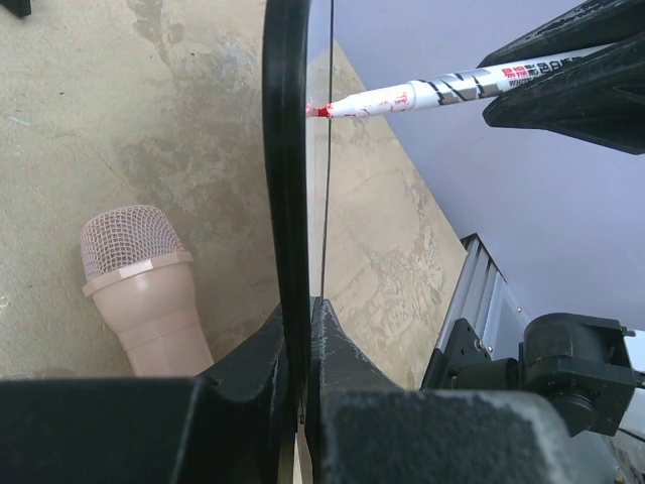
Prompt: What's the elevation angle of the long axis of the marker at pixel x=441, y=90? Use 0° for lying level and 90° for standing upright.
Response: 46 degrees

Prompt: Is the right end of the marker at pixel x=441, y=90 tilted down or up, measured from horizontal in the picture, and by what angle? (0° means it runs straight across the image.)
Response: up by 12 degrees

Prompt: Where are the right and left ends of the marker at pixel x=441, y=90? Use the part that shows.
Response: x=606, y=55 and x=308, y=118

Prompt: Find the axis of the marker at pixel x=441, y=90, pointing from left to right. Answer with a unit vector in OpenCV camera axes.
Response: x=0.97, y=-0.23, z=0.06

